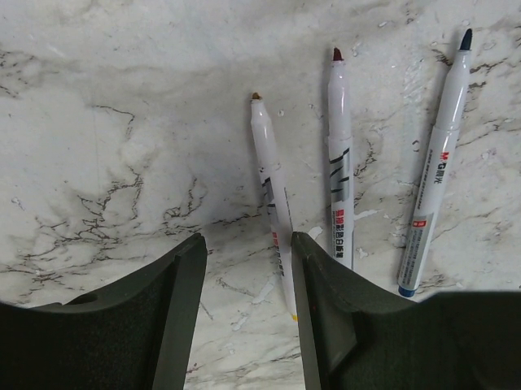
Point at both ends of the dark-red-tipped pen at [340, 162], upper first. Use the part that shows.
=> [337, 48] and [342, 269]
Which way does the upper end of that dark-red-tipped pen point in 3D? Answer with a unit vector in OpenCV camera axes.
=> x=-0.14, y=-0.86, z=-0.49
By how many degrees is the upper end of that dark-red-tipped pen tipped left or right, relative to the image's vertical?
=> 1 deg left
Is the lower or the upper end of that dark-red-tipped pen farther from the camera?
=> lower
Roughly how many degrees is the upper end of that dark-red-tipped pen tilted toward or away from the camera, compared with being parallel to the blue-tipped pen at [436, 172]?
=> 0 deg
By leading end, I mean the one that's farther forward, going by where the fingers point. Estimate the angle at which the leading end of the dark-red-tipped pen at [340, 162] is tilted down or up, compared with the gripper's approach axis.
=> 70 deg up
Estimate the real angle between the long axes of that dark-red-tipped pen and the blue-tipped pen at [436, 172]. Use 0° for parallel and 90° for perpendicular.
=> 5 deg
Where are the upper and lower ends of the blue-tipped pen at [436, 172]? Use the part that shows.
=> [471, 29] and [405, 297]
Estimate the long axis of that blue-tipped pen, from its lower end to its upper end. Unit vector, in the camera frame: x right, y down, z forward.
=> x=-0.06, y=-0.86, z=-0.50
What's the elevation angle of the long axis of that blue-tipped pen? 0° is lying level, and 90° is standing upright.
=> 2 deg
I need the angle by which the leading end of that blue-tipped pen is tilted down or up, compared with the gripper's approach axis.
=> 71 deg up
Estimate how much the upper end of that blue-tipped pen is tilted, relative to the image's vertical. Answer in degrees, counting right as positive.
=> 14
